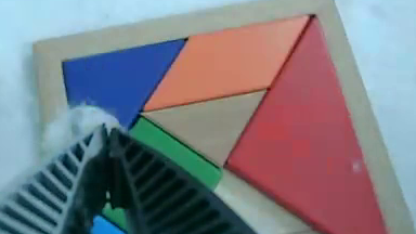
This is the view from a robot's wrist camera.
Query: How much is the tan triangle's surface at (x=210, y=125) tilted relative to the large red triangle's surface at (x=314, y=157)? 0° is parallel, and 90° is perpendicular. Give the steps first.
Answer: Normal (right, down, forward): [0.23, -0.03, -0.97]
Other normal: [0.21, -0.11, -0.97]
Result: 5°
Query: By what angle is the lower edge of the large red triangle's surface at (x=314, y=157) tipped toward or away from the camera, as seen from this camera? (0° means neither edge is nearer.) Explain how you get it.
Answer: Normal (right, down, forward): [0.21, -0.11, -0.97]
Result: 3° toward
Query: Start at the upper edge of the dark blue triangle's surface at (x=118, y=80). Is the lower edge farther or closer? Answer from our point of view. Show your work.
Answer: Normal (right, down, forward): [0.16, -0.13, -0.98]
Result: Closer
